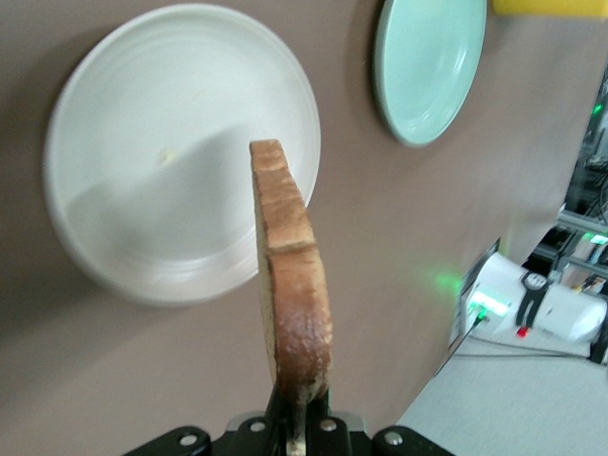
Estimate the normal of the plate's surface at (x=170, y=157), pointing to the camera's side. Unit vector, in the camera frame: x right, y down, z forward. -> [0.68, 0.32, -0.66]
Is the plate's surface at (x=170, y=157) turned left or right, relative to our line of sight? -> Right.
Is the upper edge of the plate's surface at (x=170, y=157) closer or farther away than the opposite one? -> Closer.
